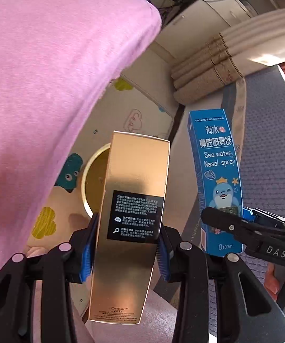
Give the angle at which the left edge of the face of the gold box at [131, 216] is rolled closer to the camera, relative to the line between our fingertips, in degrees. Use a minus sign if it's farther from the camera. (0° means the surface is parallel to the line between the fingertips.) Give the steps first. Normal (right, down, forward): x=0.21, y=-0.13, z=-0.97
Line between the fingertips: x=0.99, y=0.01, z=0.12
Result: 5
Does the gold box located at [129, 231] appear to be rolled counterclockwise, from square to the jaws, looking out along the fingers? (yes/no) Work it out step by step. Ends: upper [141, 134]; lower [113, 324]
Axis, lower to upper (right, down, forward): x=0.12, y=-0.98, z=0.17
Fingers: x=-0.11, y=-0.24, z=0.97
Result: no
